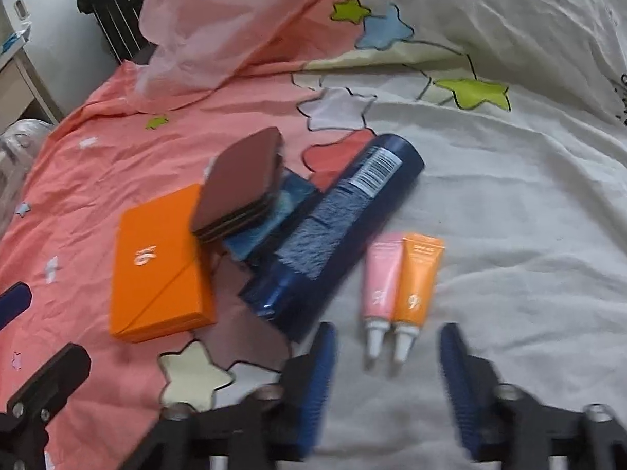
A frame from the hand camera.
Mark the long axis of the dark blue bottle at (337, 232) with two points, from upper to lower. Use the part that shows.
(410, 143) and (268, 324)

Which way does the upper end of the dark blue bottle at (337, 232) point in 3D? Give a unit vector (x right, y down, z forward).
(0.61, -0.76, 0.24)

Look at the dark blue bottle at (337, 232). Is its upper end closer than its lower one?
No

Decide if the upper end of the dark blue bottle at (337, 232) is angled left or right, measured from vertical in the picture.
Right

